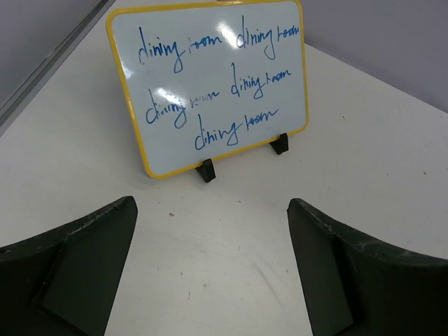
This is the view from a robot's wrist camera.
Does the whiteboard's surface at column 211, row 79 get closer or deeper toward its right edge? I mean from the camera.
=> deeper
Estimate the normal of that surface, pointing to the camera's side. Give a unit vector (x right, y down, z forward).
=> x=0.49, y=0.21, z=-0.85
